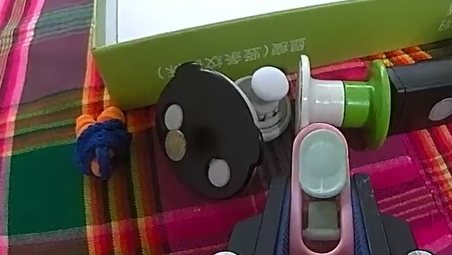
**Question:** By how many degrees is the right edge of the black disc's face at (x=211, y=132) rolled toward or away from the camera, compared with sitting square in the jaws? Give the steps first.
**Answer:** Normal (right, down, forward): (-0.55, 0.02, -0.83)
Line between the fingertips: (0.97, 0.02, -0.22)
Result: 21 degrees toward the camera

